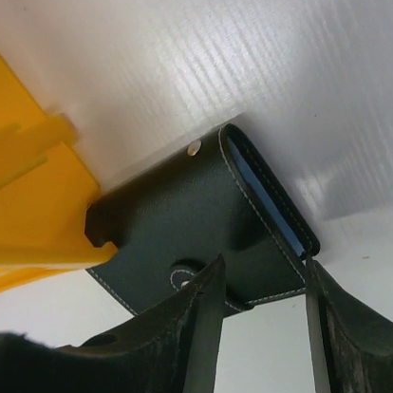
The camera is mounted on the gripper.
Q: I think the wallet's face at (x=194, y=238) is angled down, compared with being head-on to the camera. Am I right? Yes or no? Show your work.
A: Normal (right, down, forward): [-0.37, 0.51, -0.78]
Result: yes
